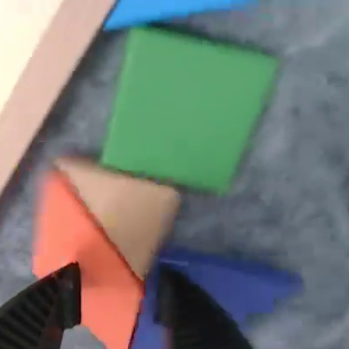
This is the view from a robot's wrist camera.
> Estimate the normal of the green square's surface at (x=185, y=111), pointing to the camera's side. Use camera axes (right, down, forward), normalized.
(0.08, 0.42, -0.91)
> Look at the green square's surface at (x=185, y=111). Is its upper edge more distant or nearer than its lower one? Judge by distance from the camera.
Nearer
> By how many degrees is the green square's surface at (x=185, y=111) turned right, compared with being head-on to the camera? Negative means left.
6
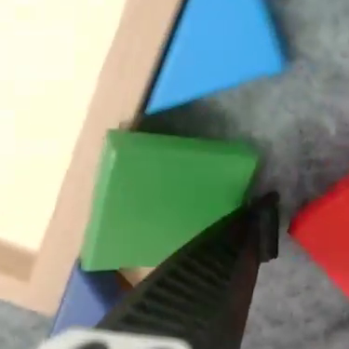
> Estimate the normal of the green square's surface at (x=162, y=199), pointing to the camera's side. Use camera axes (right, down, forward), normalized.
(0.07, 0.56, -0.83)
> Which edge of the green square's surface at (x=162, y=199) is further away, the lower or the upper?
The lower edge
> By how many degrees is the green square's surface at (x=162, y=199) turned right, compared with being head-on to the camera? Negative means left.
4
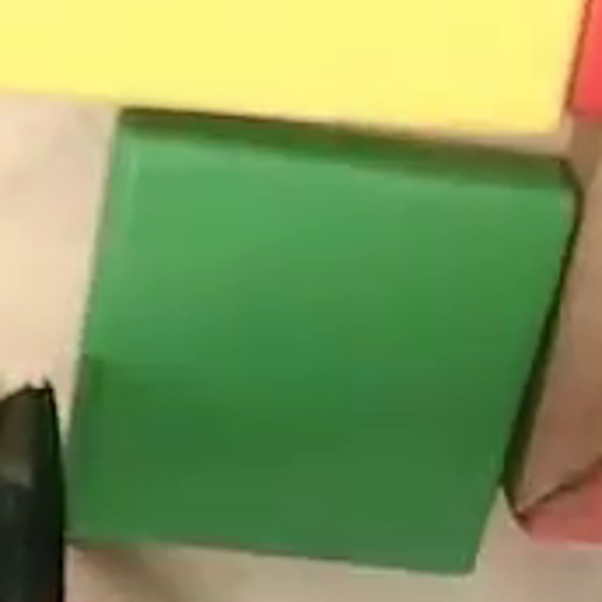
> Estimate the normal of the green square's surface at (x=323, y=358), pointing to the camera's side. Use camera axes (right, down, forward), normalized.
(0.13, 0.47, -0.87)
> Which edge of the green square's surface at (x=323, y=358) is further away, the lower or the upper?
The lower edge
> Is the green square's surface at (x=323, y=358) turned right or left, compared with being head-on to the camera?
Right
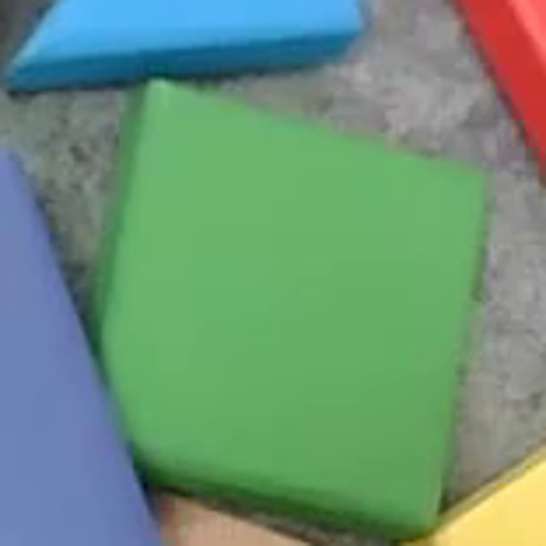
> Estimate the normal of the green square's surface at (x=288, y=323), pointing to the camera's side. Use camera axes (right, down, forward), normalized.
(0.36, -0.30, -0.88)
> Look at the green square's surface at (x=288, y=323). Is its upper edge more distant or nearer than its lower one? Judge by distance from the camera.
More distant
